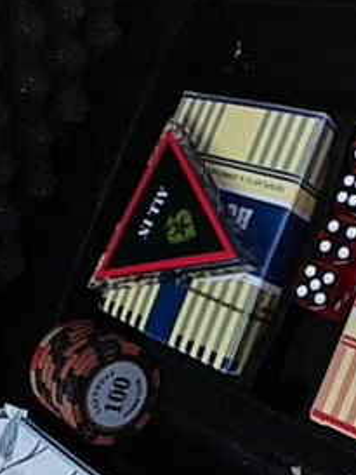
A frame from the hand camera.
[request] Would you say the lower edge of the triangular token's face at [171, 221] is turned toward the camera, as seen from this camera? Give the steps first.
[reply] Normal (right, down, forward): (-0.60, -0.28, -0.75)
Result: Yes
